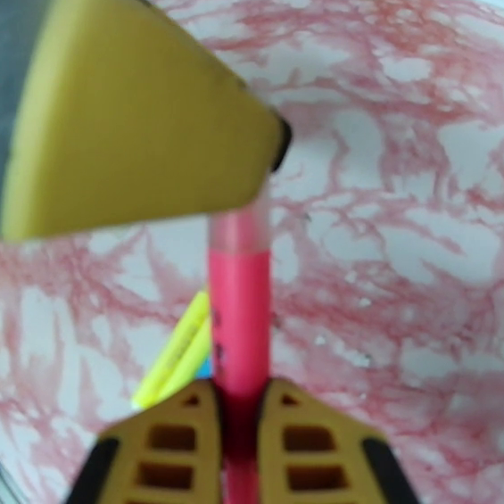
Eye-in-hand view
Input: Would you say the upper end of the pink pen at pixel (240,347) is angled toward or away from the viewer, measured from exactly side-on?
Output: Toward
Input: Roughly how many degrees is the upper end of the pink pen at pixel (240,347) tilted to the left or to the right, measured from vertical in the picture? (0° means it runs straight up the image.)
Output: 1° right
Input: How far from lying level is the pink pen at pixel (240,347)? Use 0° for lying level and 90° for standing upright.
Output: 29°
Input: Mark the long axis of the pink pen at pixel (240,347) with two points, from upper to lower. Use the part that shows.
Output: (243,183) and (239,503)
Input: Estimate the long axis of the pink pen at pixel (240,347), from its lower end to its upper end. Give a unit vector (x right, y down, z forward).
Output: x=0.02, y=-0.99, z=-0.14
